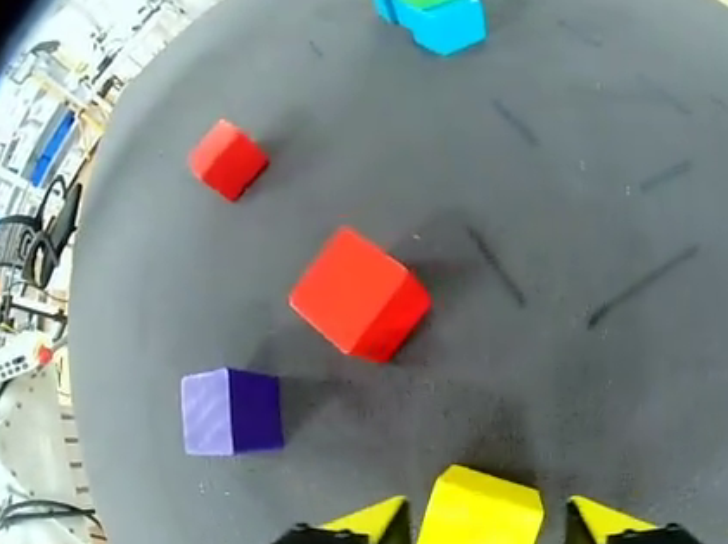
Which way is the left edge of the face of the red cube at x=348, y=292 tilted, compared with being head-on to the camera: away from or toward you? Away.
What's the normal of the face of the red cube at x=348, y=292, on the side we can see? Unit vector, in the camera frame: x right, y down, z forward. [-0.39, -0.33, -0.86]
